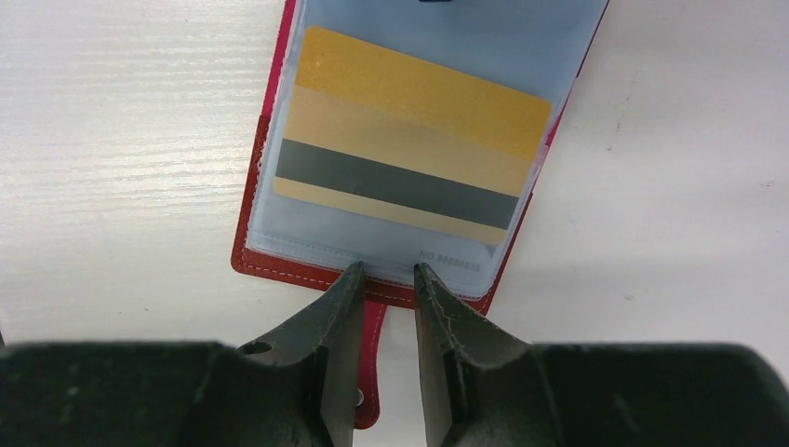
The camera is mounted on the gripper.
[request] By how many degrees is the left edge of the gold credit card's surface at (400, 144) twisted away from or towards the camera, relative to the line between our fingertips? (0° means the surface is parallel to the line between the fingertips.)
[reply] 7° towards the camera
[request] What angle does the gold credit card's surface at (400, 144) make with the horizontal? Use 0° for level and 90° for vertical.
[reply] 3°
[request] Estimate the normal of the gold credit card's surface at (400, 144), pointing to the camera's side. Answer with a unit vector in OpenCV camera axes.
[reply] x=0.12, y=0.31, z=-0.94
